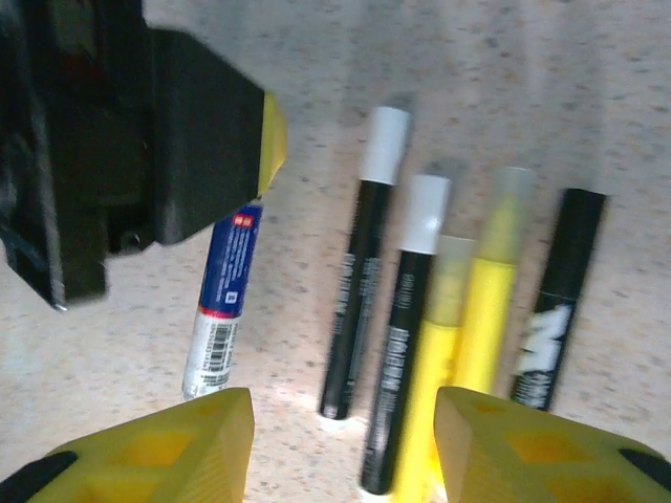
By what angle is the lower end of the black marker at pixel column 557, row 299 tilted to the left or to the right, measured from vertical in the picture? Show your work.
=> Ends: lower column 528, row 406; upper column 587, row 190
Result: 15 deg left
